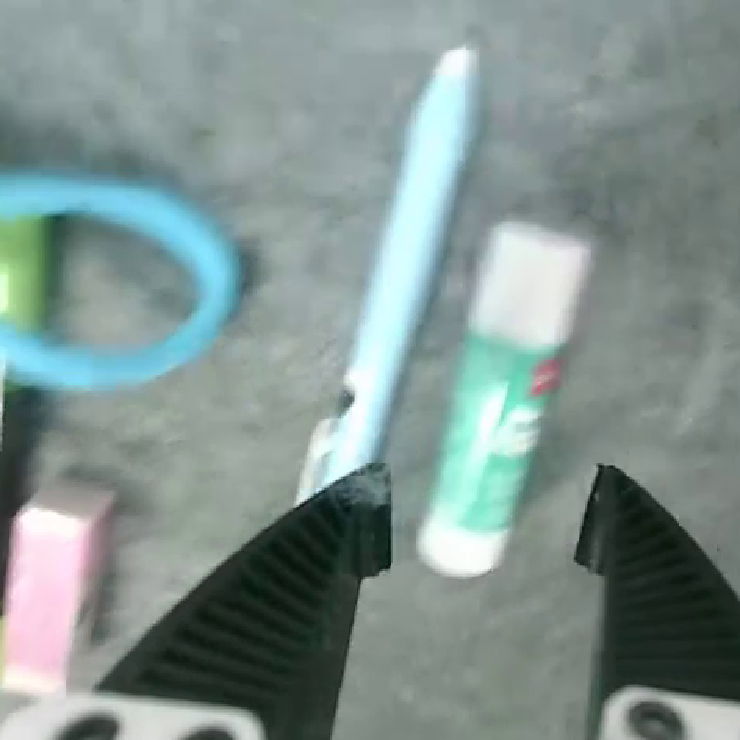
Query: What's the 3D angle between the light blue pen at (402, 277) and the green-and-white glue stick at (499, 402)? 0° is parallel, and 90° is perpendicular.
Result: 4°
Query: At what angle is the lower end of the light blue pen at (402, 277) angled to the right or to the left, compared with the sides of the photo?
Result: 15° to the left
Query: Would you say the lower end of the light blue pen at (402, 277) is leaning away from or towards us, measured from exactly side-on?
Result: away from us
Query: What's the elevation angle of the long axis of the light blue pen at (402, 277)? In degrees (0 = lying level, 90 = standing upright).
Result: 3°
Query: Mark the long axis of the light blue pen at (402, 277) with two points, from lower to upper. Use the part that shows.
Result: (344, 491) and (465, 45)
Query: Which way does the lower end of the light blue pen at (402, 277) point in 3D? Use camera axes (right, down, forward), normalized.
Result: x=-0.24, y=0.91, z=0.33
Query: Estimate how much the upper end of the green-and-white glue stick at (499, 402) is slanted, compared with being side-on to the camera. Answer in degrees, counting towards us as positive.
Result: 20
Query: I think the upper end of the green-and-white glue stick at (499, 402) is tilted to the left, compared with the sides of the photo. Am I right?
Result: no
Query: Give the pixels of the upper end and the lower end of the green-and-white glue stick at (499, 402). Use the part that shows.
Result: (544, 228) and (454, 577)
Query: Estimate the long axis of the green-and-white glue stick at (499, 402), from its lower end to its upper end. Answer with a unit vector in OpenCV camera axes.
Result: x=0.18, y=-0.93, z=-0.32
